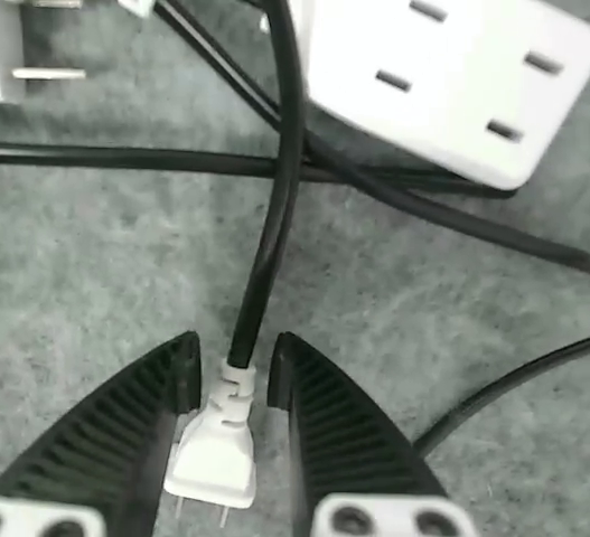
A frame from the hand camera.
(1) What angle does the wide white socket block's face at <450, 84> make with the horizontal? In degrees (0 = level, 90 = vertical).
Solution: 4°
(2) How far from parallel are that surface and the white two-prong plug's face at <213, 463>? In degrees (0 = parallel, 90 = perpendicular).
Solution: 1°
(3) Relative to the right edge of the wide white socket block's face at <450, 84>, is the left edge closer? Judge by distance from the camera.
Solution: Yes
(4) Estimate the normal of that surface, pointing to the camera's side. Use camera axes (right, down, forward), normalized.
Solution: x=0.07, y=0.31, z=-0.95
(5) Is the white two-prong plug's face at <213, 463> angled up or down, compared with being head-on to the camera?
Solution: Down
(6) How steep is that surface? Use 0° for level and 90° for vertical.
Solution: 3°
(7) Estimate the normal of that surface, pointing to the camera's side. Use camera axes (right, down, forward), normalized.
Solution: x=0.09, y=0.32, z=-0.94
